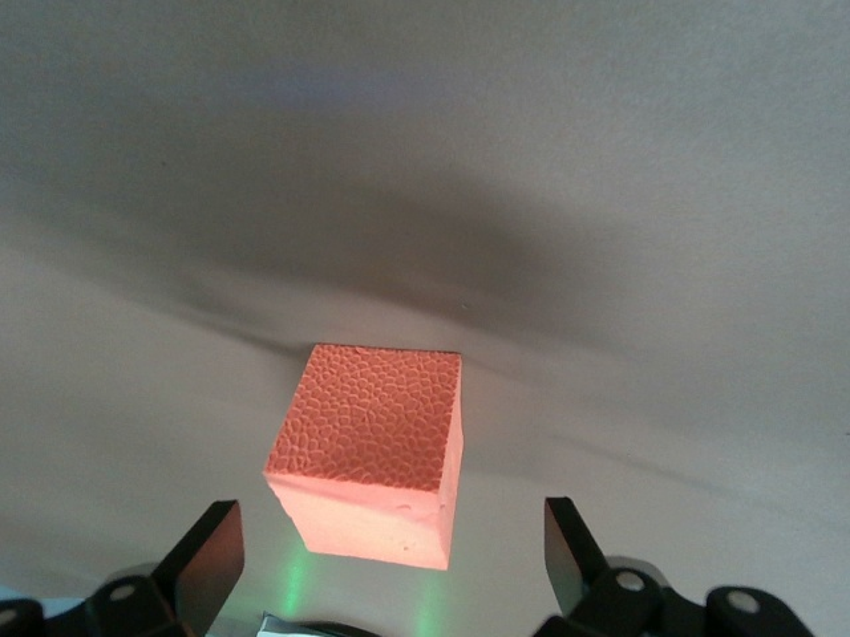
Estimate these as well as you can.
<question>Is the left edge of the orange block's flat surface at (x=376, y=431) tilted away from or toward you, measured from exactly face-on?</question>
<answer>Away.</answer>
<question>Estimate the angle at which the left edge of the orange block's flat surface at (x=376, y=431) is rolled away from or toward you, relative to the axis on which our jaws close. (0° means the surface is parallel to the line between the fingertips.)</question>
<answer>5° away.</answer>
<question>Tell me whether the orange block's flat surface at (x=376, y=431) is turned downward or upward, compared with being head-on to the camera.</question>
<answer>Up.</answer>
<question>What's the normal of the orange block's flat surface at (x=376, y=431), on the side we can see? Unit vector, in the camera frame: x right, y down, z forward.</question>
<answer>x=-0.10, y=-0.72, z=-0.69</answer>
